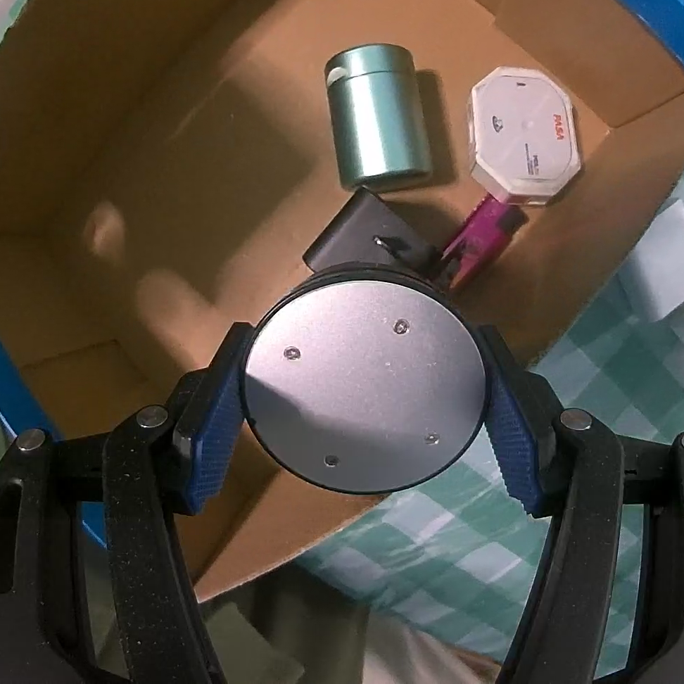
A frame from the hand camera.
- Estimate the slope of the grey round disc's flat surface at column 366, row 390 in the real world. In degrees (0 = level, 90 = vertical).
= 3 deg.
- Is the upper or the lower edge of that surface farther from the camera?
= Lower.
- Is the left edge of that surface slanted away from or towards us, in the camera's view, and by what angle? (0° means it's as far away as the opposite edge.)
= 1 deg away.
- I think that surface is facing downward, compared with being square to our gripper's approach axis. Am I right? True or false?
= False.
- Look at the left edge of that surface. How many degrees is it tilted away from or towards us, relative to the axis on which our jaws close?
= 2 deg away.
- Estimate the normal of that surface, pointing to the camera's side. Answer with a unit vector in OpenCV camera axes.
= [-0.08, 0.24, -0.97]
